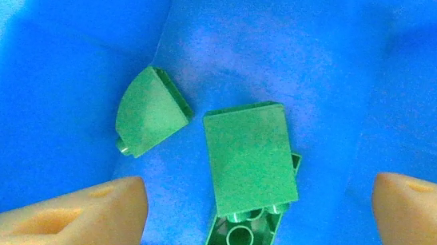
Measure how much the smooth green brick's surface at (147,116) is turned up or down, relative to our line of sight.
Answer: 5° down
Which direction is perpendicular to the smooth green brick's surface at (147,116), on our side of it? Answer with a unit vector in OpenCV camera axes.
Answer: x=0.02, y=0.11, z=-0.99
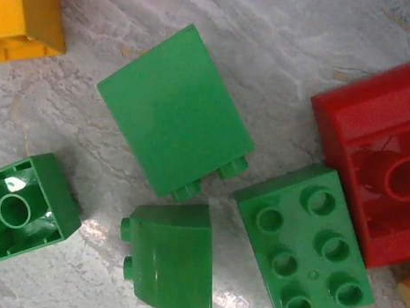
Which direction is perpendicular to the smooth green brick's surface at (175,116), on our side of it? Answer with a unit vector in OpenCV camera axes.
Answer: x=0.01, y=0.09, z=-1.00
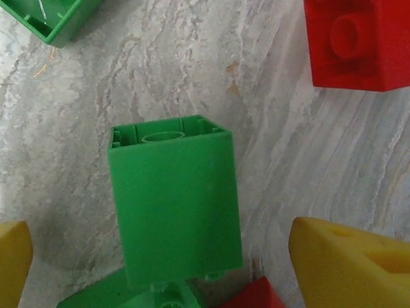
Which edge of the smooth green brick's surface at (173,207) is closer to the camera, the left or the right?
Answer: the left edge
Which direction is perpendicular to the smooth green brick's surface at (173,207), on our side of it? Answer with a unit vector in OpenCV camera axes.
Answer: x=0.25, y=0.25, z=-0.94
